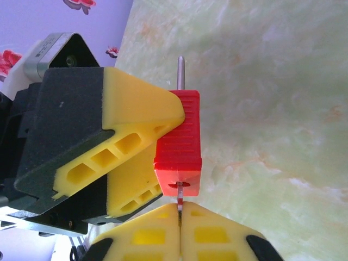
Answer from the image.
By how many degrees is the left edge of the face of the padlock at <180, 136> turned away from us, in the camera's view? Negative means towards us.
4
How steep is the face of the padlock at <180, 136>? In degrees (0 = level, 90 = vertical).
46 deg
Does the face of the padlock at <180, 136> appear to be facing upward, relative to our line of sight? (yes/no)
Yes
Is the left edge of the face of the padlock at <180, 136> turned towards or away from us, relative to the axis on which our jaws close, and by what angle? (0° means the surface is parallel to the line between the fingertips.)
Away by 4 deg
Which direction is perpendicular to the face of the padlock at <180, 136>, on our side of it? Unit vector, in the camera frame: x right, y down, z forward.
(-0.09, -0.51, -0.86)
